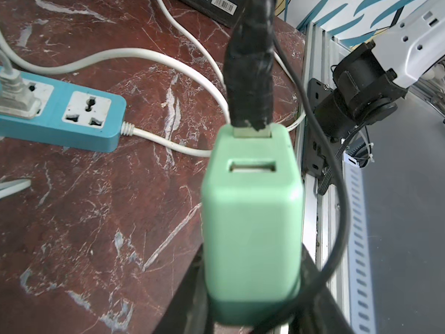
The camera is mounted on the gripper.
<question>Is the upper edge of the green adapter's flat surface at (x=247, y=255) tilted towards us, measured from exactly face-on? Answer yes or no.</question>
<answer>yes</answer>
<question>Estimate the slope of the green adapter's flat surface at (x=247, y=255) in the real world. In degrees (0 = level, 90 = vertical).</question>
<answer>59 deg</answer>
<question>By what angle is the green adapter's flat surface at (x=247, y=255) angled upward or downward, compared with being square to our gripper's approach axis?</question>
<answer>up by 10 deg</answer>
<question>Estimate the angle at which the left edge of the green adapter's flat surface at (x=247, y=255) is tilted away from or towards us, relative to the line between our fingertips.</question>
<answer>away by 3 deg</answer>
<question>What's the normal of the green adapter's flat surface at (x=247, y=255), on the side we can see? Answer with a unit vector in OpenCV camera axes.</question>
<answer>x=-0.15, y=0.48, z=-0.87</answer>
